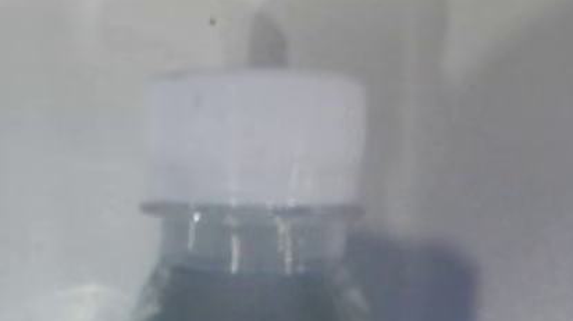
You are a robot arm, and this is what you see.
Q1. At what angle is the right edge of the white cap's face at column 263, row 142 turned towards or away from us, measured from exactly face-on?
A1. 3° towards

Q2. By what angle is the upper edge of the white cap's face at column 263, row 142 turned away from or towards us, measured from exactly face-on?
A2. 1° away

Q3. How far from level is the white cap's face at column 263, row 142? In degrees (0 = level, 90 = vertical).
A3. 1°

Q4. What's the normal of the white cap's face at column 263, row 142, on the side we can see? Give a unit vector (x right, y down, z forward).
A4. (-0.02, 0.01, -1.00)

